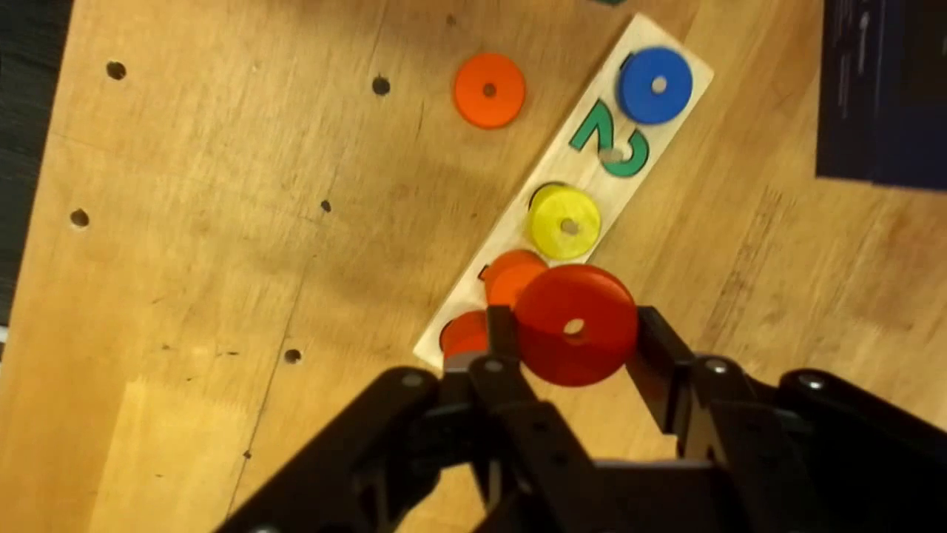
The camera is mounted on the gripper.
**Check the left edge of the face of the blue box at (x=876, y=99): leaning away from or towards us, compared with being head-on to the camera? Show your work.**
Normal (right, down, forward): x=-1.00, y=0.09, z=-0.03
Result: away

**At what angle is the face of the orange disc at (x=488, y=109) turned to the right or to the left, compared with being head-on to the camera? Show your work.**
Normal (right, down, forward): x=0.03, y=0.20, z=-0.98
Result: right by 3°

